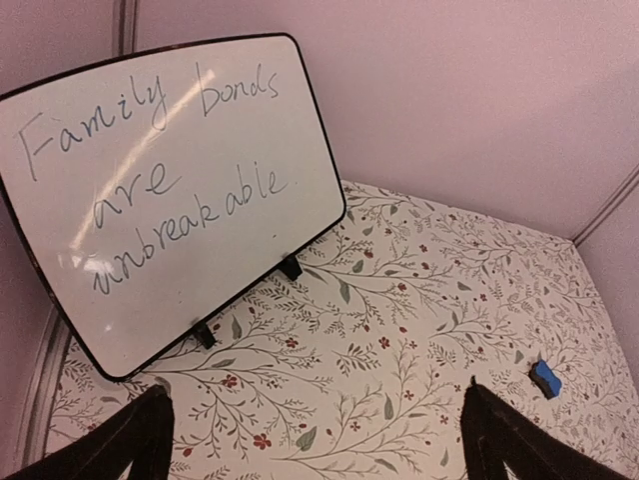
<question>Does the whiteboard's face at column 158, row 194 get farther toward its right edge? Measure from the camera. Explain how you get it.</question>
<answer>Normal (right, down, forward): [0.74, 0.05, -0.67]
Result: Yes</answer>
